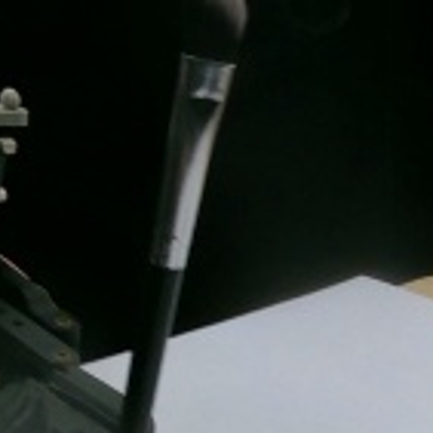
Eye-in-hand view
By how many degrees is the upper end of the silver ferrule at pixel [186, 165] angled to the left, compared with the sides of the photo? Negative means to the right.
-11
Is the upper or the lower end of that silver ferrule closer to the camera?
The upper end.
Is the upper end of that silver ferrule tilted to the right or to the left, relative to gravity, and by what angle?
To the right by 19°.
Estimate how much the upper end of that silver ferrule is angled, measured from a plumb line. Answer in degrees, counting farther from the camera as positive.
-2
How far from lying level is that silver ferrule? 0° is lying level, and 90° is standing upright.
71°.
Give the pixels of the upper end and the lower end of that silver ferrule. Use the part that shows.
[207, 56] and [165, 267]
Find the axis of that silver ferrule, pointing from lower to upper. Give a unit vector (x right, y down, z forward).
[0.23, -0.94, -0.26]
